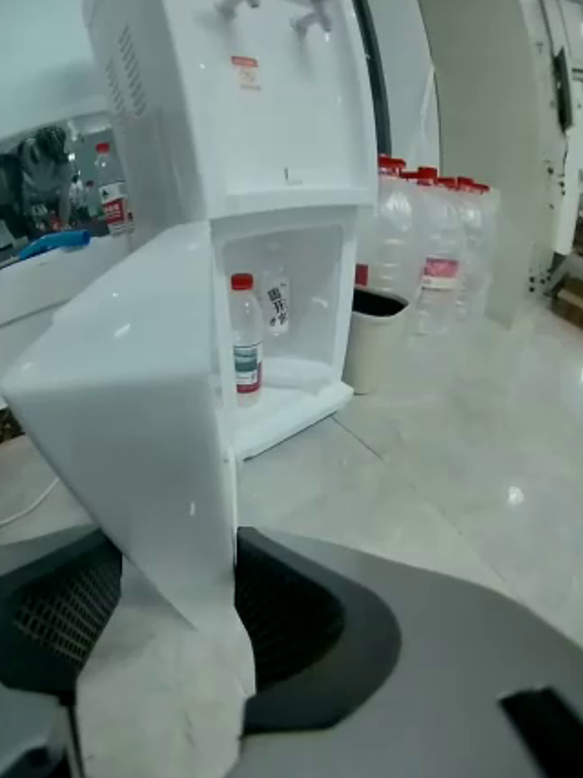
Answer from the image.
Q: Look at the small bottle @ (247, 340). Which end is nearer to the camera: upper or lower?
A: upper
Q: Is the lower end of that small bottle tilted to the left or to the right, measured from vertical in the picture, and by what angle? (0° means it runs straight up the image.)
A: right by 3°
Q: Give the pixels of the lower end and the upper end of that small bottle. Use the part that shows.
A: (250, 405) and (242, 273)
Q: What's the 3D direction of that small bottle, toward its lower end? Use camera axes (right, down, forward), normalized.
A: x=-0.03, y=0.90, z=0.44
